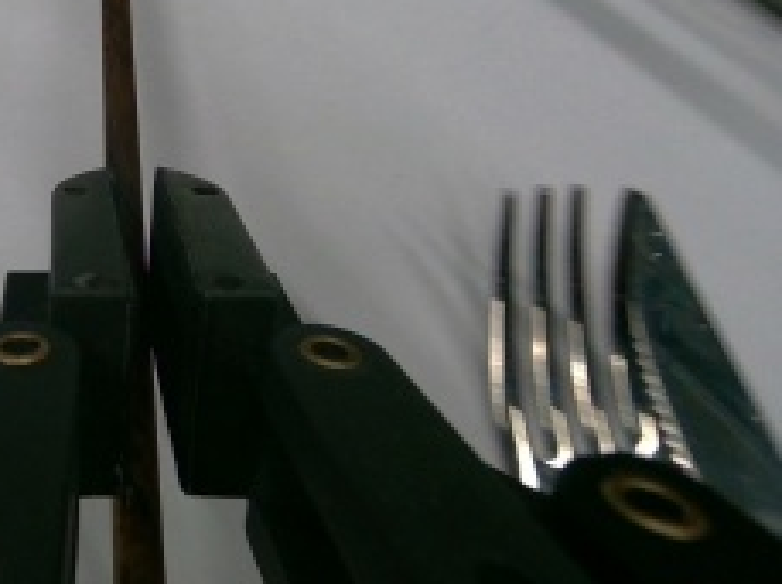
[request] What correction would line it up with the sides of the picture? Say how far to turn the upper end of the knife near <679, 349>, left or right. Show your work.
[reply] Ends: upper <623, 194>; lower <748, 530>
Result: Turn it 20 degrees right.
